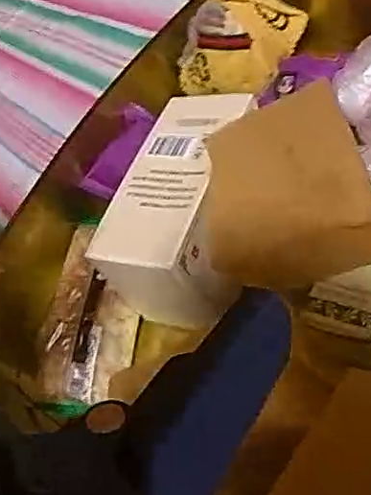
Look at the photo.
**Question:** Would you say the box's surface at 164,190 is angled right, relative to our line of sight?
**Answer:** nope

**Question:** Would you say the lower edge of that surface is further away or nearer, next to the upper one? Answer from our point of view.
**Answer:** nearer

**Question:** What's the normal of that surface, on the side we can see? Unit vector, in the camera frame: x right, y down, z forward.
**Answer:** (-0.46, -0.57, -0.69)

